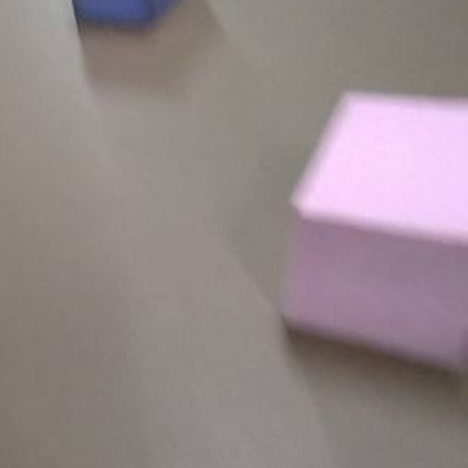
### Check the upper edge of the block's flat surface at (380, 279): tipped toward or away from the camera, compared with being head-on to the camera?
Toward.

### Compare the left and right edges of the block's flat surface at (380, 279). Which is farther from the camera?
Left.

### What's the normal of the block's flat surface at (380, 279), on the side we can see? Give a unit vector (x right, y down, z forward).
x=-0.33, y=0.70, z=-0.64

